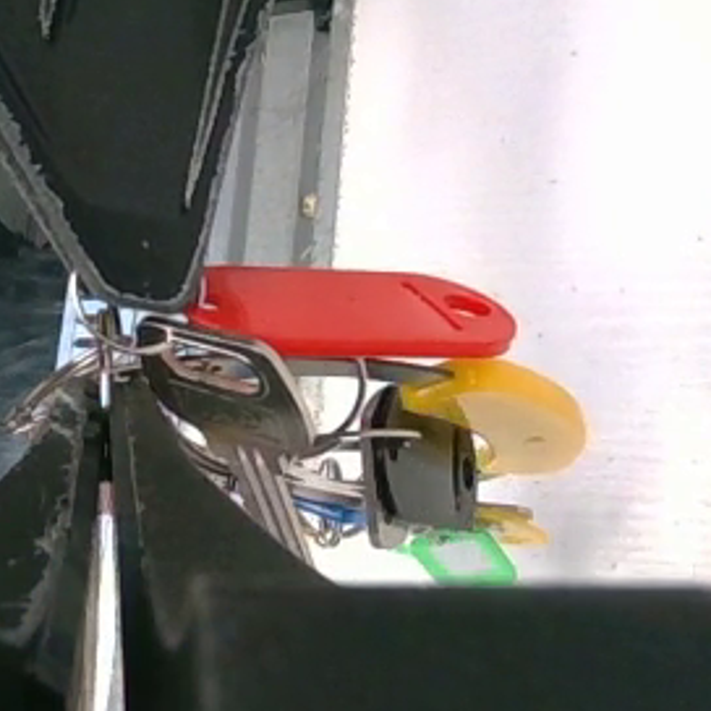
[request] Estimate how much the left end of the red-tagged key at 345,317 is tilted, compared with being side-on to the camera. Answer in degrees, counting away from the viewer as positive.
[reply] -34
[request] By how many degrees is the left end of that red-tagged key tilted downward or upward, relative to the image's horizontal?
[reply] Upward by 4 degrees
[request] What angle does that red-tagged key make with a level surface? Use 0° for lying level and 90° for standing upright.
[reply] 51 degrees
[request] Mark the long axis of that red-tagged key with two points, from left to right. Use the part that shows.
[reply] 187,306 and 514,330
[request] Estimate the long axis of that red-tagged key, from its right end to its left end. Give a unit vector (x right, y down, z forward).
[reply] x=-0.83, y=-0.04, z=-0.56
